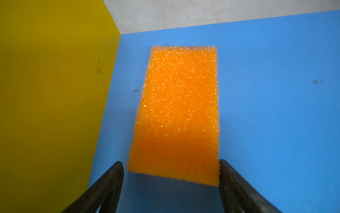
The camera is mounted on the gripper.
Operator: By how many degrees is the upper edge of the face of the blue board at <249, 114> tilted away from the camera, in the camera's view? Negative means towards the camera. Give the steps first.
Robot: Normal (right, down, forward): (-0.11, -0.36, -0.93)
Result: 20
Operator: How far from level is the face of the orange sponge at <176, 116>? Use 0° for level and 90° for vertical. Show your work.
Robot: Normal (right, down, forward): (-0.09, -0.32, -0.94)
Up: (-0.11, -0.36, -0.93)
Result: 3°.
